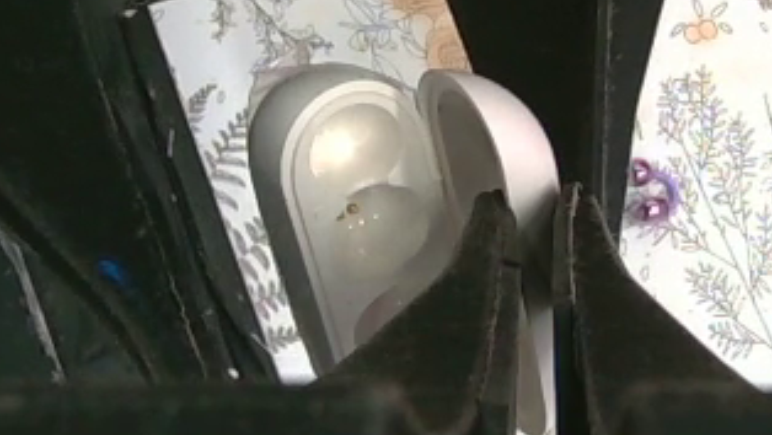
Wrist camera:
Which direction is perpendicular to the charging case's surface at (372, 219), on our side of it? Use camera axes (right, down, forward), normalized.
x=0.36, y=0.25, z=-0.90
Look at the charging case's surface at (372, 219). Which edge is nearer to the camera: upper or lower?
The upper edge
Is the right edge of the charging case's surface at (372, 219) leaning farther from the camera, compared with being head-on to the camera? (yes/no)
Yes
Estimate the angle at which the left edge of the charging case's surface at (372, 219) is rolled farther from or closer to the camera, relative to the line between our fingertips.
31 deg closer to the camera
